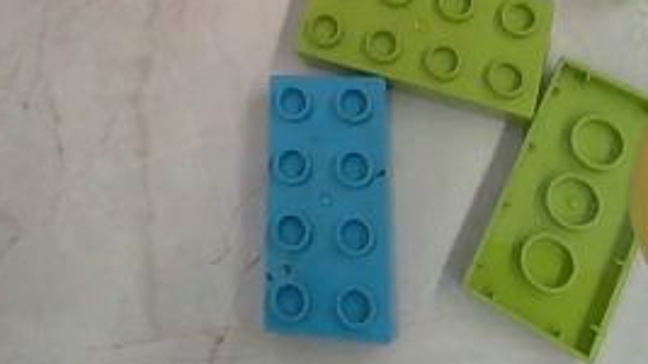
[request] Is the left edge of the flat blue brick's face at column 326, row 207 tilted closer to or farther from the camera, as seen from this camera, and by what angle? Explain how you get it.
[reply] Normal (right, down, forward): x=-0.13, y=-0.06, z=-0.99
Result: 8° farther
